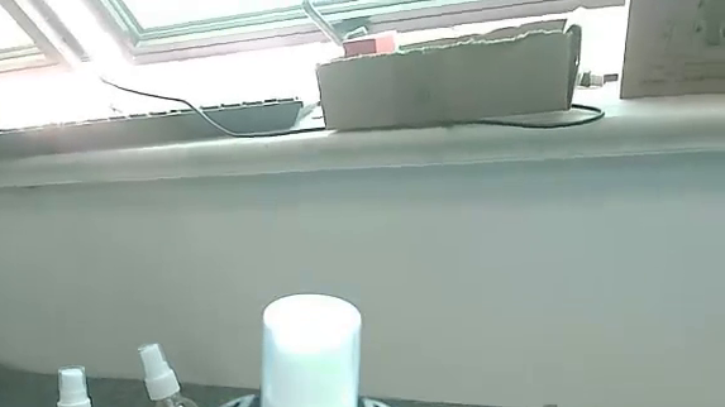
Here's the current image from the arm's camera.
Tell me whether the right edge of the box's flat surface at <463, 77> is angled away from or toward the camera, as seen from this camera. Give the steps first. Normal (right, down, forward): x=-0.36, y=0.40, z=-0.84
Result: toward the camera
